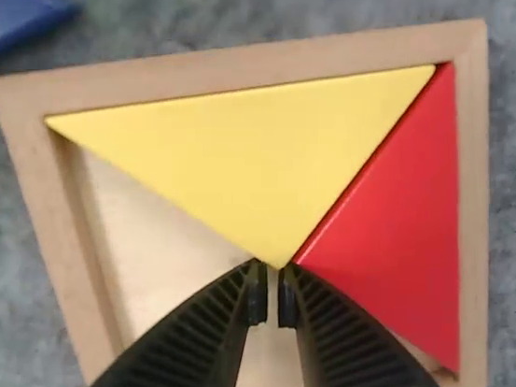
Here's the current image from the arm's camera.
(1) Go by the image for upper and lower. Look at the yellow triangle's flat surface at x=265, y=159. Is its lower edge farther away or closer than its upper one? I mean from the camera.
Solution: Farther away.
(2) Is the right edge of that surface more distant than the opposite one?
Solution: Yes.
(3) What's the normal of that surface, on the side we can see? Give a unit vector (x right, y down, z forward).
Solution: x=0.16, y=0.30, z=-0.94
